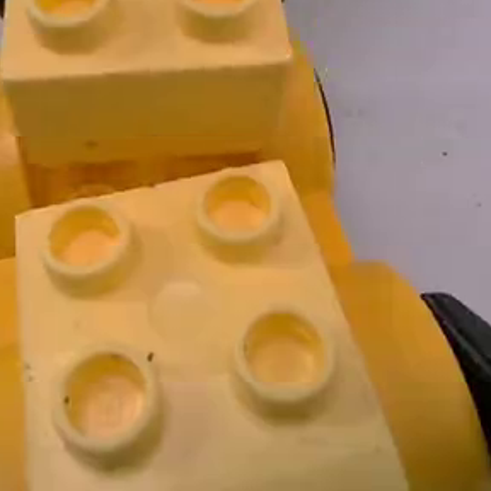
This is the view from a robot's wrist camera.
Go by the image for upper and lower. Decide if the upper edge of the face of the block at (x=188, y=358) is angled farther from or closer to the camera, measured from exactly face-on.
farther from the camera
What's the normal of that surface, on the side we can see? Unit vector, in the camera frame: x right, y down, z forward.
x=0.06, y=-0.49, z=-0.87
